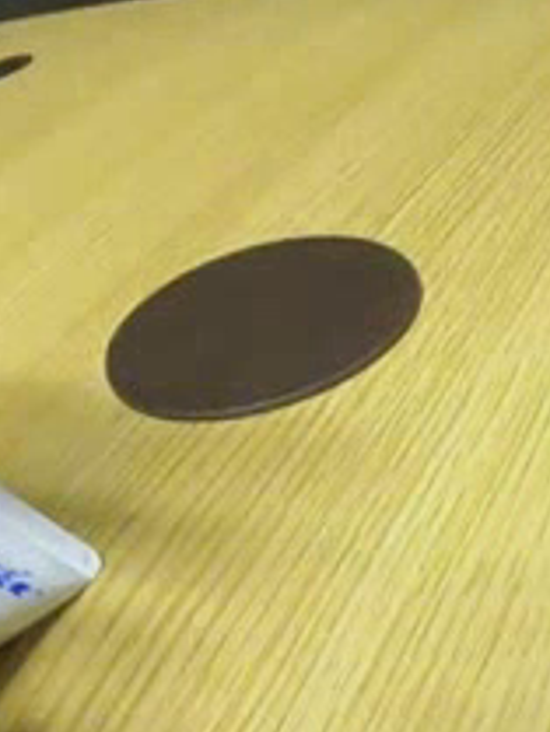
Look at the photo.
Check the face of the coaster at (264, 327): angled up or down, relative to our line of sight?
up
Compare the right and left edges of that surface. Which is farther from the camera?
the left edge
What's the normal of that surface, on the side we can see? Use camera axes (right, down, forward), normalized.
[-0.29, -0.78, -0.55]
